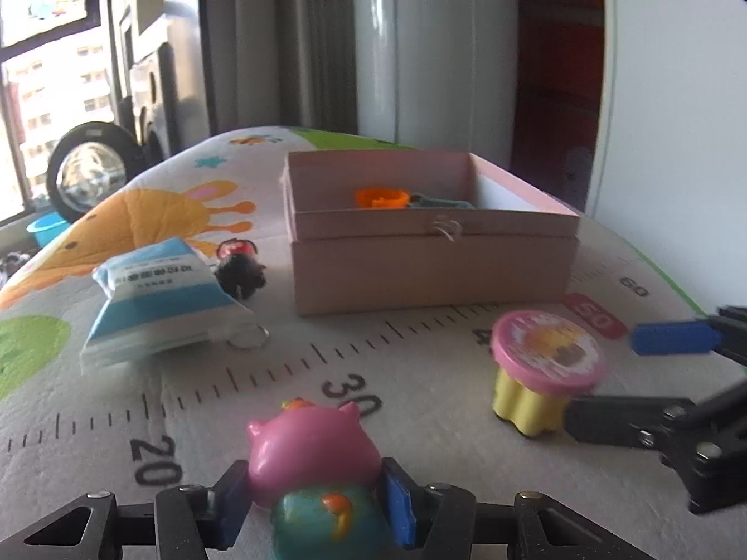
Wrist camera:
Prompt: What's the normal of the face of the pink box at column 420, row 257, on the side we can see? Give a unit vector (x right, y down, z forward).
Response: x=0.20, y=0.45, z=-0.87

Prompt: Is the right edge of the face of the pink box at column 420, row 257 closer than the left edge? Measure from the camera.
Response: Nope

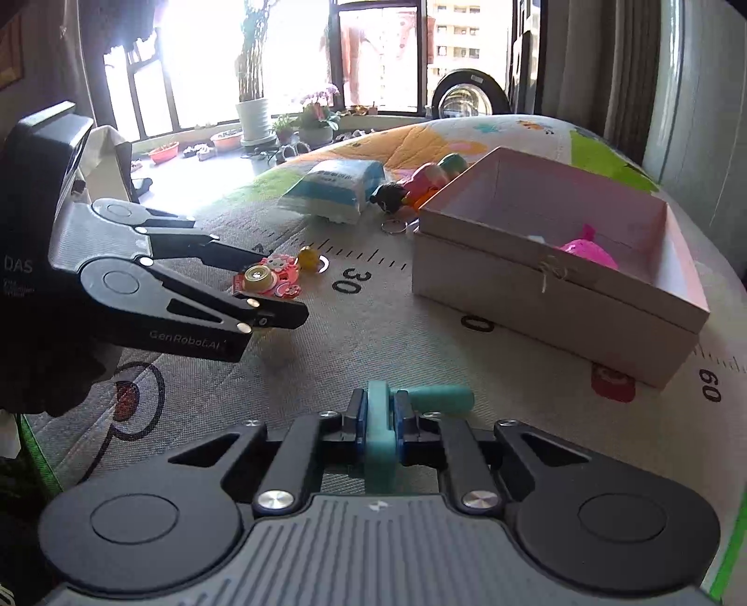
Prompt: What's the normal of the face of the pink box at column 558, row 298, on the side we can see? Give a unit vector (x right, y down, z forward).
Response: x=-0.54, y=0.56, z=-0.62

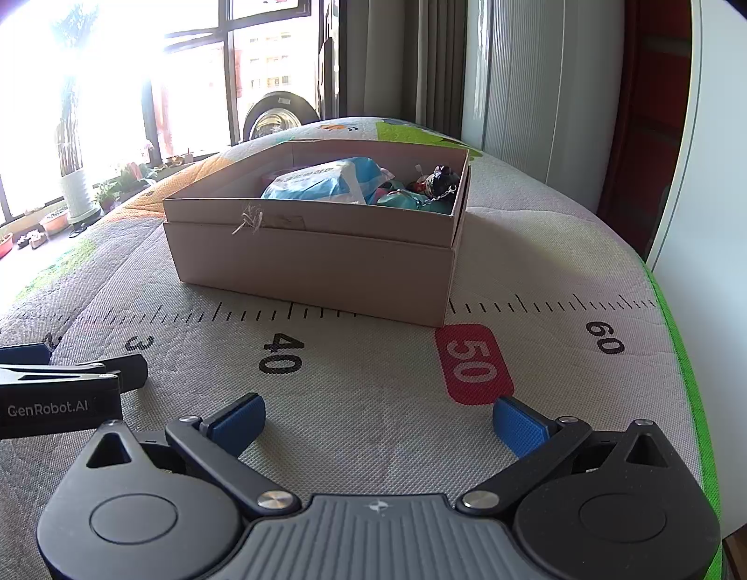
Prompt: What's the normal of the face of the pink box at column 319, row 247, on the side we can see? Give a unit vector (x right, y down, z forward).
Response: x=-0.28, y=0.54, z=-0.80

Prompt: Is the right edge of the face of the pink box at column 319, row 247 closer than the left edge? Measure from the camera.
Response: Yep

